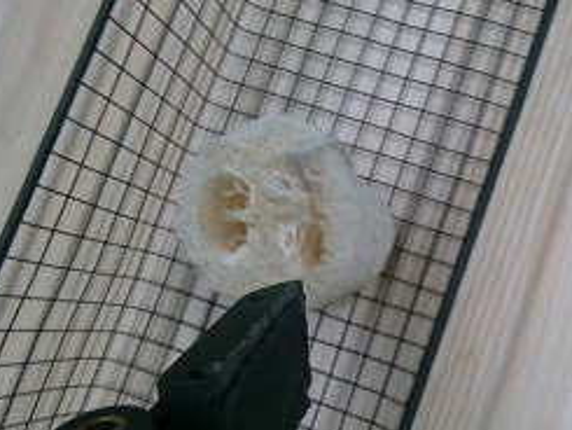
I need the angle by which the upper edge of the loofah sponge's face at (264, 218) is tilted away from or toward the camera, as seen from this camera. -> Toward the camera by 5°.
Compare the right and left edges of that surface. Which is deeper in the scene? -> The left edge.
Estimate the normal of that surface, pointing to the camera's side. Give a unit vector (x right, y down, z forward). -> [-0.46, 0.07, -0.89]
